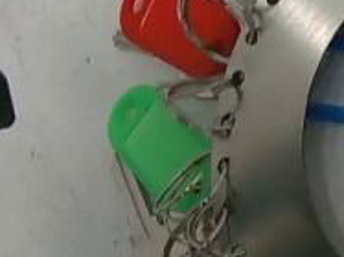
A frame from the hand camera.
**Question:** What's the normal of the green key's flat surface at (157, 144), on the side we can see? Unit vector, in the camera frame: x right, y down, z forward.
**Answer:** [-0.70, -0.27, -0.66]

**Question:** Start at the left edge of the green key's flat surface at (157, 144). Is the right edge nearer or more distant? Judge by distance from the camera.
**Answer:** nearer

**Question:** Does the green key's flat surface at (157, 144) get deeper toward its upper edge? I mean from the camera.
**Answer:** yes

